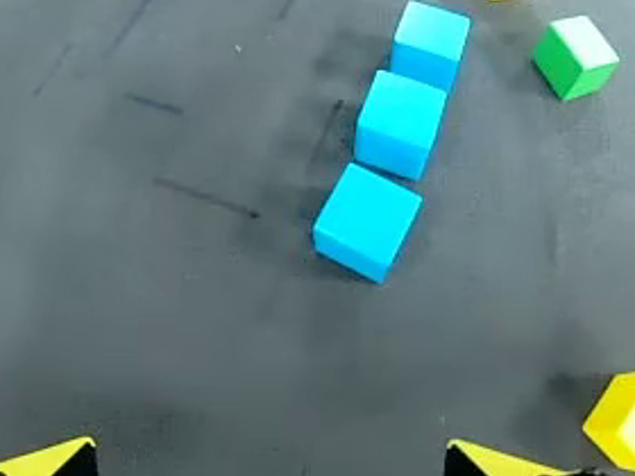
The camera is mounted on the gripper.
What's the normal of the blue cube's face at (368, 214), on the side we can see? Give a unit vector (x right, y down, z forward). x=-0.02, y=-0.30, z=-0.95
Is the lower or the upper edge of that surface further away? The upper edge
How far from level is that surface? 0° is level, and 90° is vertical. 0°
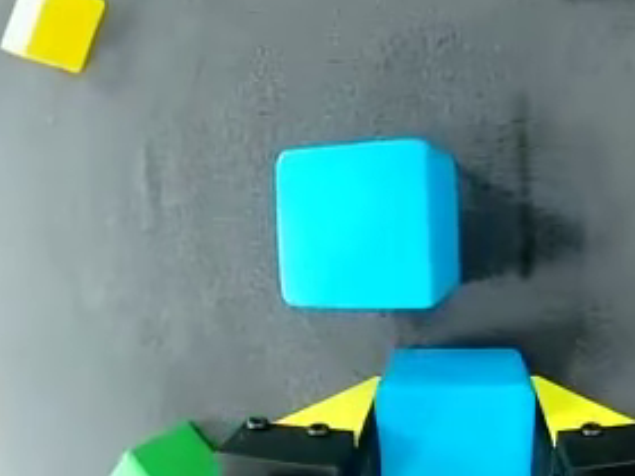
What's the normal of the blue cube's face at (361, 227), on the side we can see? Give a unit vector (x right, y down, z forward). x=-0.44, y=0.04, z=-0.90
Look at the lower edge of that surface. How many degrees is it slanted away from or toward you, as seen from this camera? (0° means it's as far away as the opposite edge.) 1° away from me
